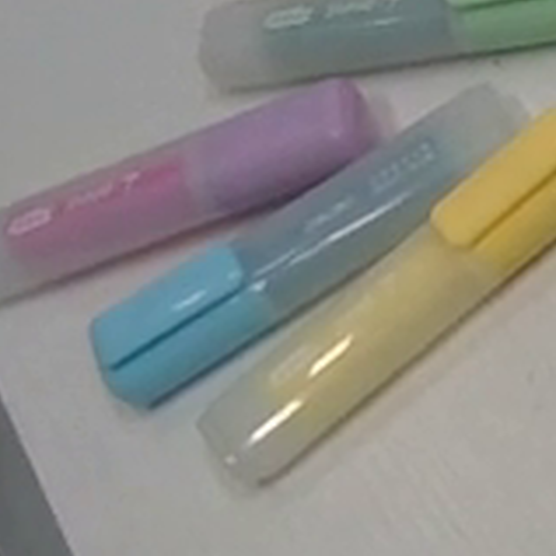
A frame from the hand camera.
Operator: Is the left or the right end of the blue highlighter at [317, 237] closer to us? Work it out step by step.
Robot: Ends: left [104, 380]; right [517, 103]
Axis, right to left (right, down, forward): (-0.78, 0.58, 0.23)
Result: right
